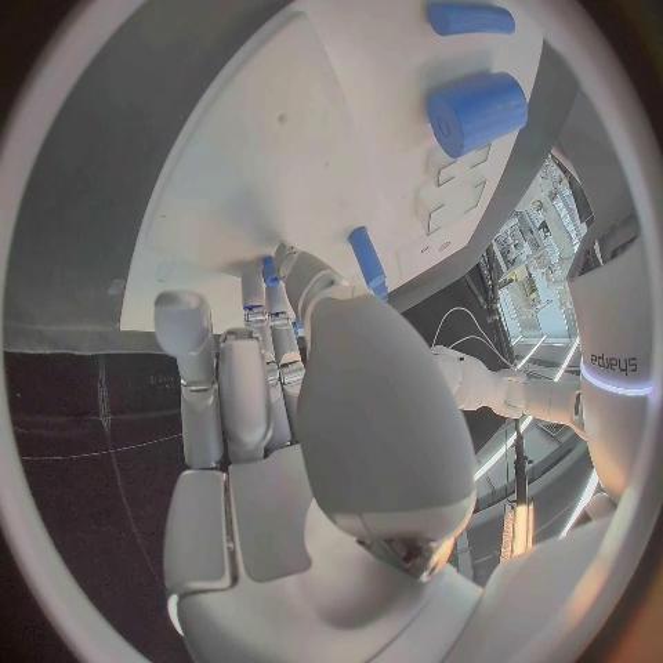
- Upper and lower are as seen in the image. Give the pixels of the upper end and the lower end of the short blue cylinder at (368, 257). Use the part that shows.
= (356, 229) and (379, 286)
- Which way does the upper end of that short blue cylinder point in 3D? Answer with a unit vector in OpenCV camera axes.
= (-0.31, -0.91, 0.26)
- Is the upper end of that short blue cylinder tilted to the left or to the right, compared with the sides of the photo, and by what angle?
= 22 degrees left
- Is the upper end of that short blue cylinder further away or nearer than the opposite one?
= Further away
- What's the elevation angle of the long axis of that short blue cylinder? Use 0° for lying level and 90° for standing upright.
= 86 degrees
